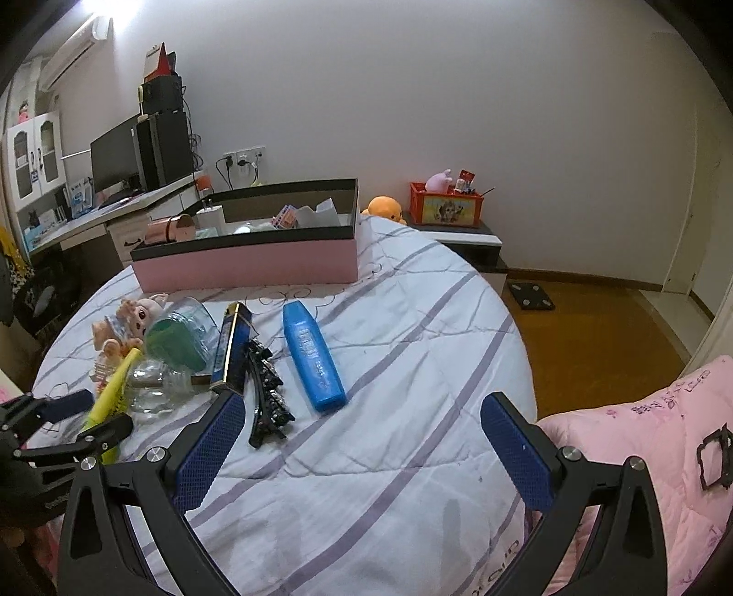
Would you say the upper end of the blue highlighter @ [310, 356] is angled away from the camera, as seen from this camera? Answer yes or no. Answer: yes
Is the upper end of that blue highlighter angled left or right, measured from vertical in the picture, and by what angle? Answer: 21° left
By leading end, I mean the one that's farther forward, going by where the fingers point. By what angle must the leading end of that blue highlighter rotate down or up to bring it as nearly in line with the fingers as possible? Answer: turn it 26° down
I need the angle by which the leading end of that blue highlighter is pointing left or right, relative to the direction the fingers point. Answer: 25° left
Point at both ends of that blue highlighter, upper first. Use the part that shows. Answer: [290, 302] and [332, 410]
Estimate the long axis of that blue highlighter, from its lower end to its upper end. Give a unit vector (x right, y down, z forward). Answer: (-0.40, -0.57, 0.72)
